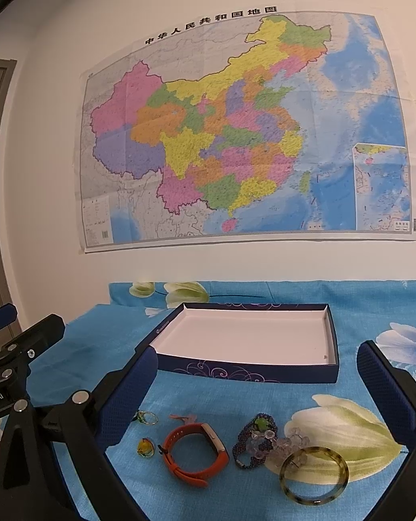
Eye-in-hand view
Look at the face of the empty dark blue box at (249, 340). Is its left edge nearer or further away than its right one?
Further away
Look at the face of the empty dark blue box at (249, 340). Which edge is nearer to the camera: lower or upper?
The lower edge
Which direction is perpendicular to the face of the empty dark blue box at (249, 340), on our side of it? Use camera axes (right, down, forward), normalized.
[-0.12, -0.96, -0.25]
